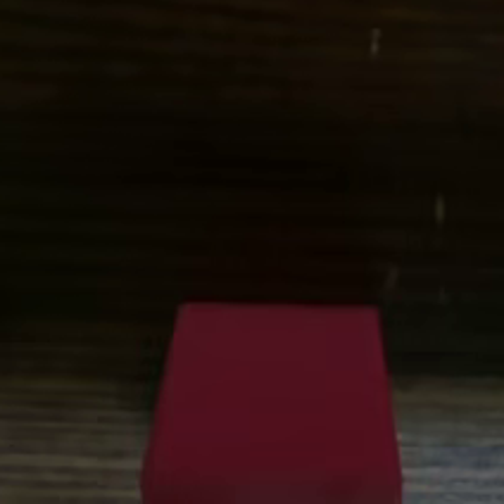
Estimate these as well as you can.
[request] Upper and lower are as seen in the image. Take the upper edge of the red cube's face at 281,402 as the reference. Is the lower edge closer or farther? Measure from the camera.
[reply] closer
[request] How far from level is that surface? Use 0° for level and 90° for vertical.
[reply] 83 deg
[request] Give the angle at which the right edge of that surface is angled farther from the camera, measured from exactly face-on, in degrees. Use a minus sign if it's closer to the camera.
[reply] 1
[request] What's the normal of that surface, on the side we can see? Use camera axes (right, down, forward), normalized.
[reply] x=-0.01, y=-0.79, z=-0.62
